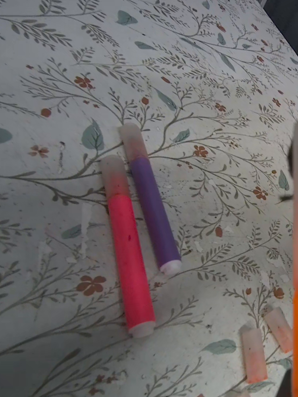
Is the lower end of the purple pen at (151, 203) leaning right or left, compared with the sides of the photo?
right
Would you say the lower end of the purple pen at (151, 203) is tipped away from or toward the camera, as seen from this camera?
toward
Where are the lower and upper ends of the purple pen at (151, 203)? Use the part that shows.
(173, 274) and (127, 122)
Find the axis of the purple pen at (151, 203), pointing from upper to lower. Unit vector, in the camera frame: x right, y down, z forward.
(0.21, 0.82, -0.54)
